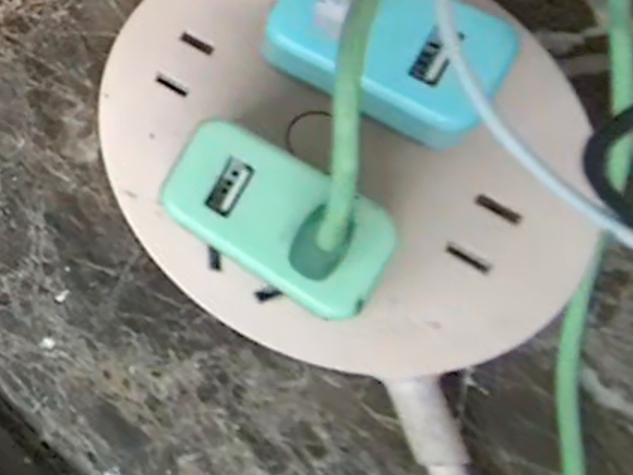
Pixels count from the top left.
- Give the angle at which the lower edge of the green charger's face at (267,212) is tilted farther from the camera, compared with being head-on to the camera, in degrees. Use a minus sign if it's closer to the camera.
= -4
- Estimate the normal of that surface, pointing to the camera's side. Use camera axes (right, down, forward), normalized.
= x=0.01, y=-0.05, z=-1.00
